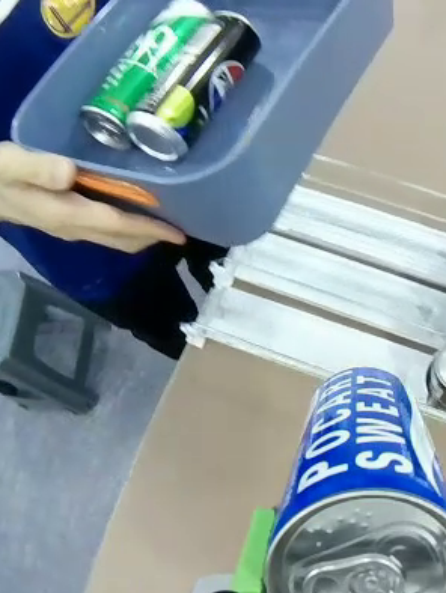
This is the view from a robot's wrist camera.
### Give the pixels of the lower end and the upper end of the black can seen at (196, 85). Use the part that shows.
(144, 151) and (251, 22)

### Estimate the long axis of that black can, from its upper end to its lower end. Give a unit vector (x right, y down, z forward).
[-0.49, 0.85, -0.19]

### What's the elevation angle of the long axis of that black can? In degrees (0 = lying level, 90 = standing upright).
0°

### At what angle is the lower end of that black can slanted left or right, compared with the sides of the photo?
left by 40°

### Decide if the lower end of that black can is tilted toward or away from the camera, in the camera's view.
toward

